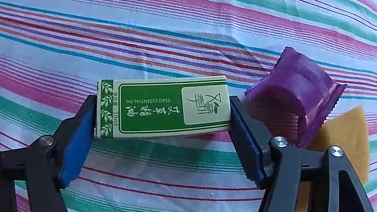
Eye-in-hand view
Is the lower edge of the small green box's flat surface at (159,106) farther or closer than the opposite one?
closer
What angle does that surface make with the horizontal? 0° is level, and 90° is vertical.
5°
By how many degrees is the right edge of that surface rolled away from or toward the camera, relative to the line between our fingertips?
away by 4°
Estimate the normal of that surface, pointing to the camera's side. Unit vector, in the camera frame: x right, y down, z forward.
[0.19, -0.25, -0.95]
